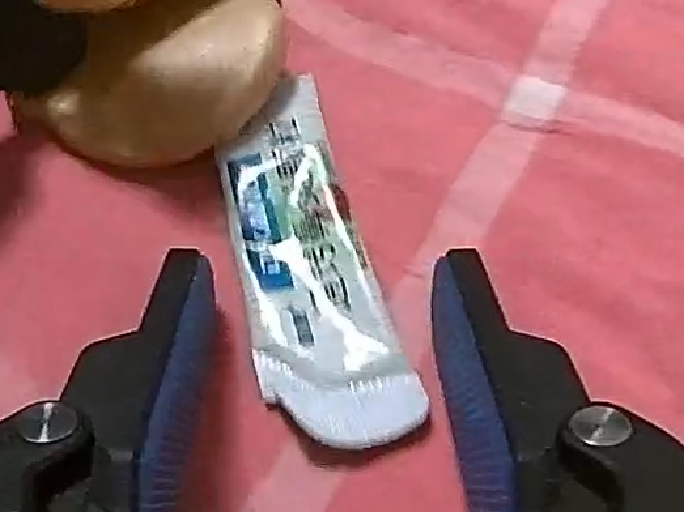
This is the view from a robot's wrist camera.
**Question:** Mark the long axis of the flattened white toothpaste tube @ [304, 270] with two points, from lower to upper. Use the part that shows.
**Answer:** [349, 456] and [261, 83]

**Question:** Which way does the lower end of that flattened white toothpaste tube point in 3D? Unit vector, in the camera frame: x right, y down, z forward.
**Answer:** (0.22, 0.83, -0.51)

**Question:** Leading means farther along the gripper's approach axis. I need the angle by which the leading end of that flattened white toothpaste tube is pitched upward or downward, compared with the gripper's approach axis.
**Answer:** up by 29 degrees

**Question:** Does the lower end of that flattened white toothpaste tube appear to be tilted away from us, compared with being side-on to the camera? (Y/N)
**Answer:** N

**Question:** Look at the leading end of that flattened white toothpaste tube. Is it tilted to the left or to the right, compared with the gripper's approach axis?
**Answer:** left

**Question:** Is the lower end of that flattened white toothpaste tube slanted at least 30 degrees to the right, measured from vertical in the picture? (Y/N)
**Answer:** N

